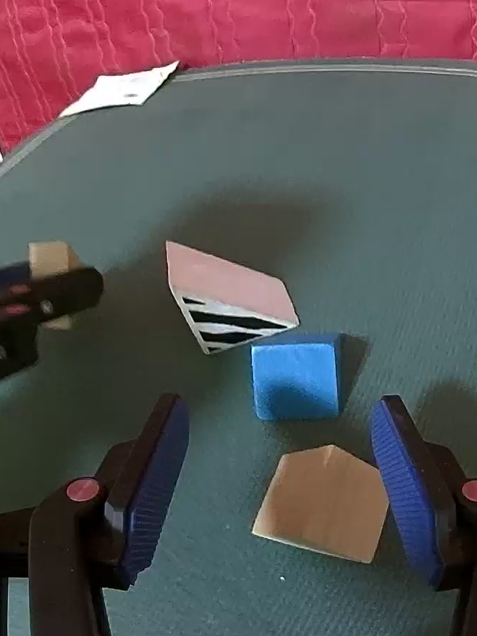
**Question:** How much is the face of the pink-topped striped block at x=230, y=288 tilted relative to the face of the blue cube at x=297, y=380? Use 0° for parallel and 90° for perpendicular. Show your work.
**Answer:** Normal (right, down, forward): (0.47, -0.66, -0.59)
Other normal: (-0.29, 0.13, -0.95)
Result: 70°

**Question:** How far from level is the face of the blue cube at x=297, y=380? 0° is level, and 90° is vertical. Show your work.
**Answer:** Normal (right, down, forward): (-0.29, 0.13, -0.95)
Up: (-0.25, -0.65, -0.71)
Result: 48°

